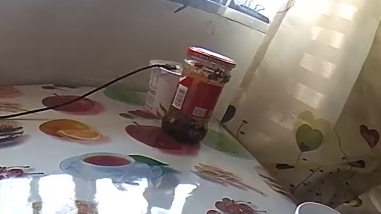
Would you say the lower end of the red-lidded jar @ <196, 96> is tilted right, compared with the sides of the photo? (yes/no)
No
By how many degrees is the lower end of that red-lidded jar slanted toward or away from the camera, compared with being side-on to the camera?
12 degrees away from the camera
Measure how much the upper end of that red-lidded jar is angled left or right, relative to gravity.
0 degrees
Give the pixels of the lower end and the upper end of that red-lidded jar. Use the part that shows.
<179, 142> and <214, 52>
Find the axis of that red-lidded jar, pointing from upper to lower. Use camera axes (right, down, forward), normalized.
x=-0.32, y=0.92, z=0.23
